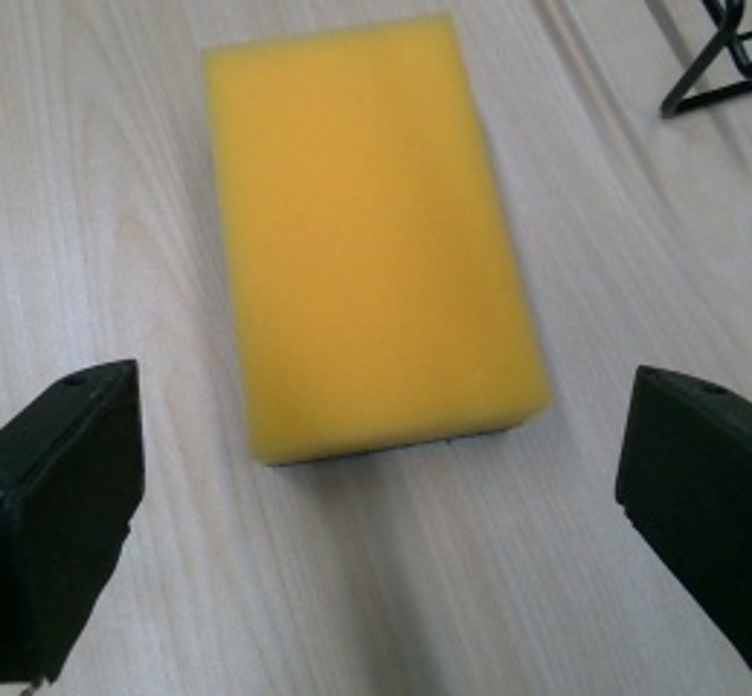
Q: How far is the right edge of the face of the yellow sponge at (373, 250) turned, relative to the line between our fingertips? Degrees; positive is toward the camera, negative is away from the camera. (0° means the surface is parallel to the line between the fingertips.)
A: 2
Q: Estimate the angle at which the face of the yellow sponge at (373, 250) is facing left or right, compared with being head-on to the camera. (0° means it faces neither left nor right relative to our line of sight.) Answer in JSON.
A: {"direction": "right", "degrees": 3}
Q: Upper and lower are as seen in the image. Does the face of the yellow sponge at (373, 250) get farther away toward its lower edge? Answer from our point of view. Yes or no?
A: no
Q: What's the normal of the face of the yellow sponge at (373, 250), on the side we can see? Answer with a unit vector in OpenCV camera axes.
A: x=0.06, y=-0.24, z=-0.97
